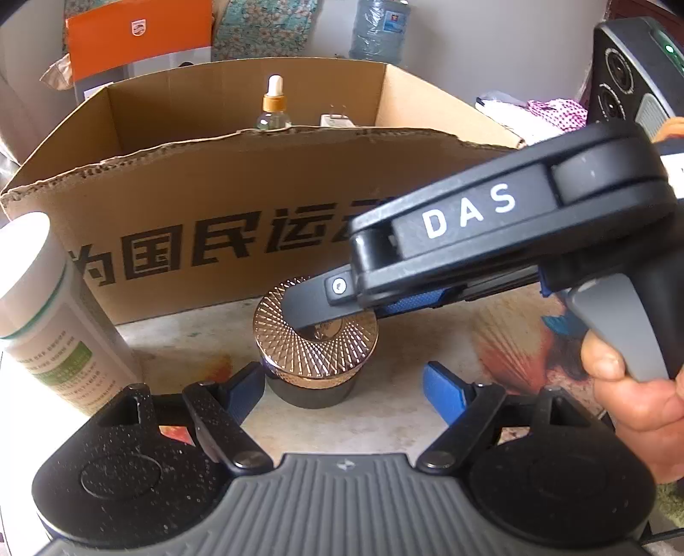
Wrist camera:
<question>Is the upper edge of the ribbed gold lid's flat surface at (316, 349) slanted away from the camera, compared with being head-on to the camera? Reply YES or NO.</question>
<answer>YES</answer>
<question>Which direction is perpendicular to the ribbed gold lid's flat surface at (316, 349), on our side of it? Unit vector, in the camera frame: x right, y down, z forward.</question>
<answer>[0.08, -0.54, -0.84]</answer>
